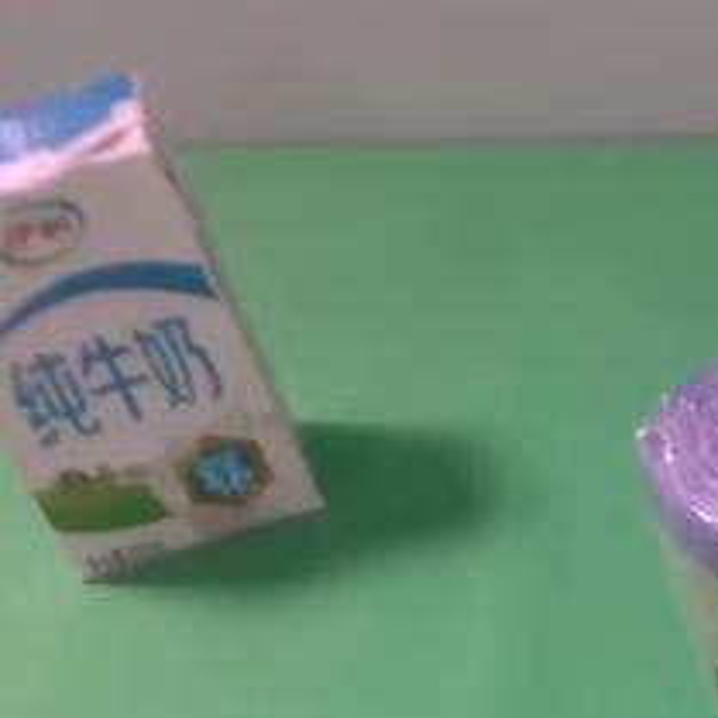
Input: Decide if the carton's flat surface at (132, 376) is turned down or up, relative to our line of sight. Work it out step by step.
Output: Normal (right, down, forward): [0.15, 0.51, -0.85]
Result: down
